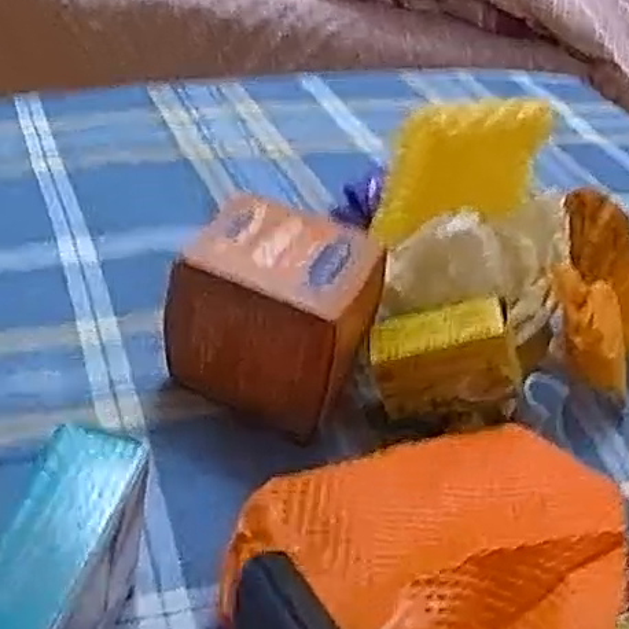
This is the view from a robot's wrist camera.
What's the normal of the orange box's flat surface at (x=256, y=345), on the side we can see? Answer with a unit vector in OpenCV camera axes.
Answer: (-0.35, 0.48, -0.80)
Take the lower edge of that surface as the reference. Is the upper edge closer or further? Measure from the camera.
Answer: Closer.
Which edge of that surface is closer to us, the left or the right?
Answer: Right.
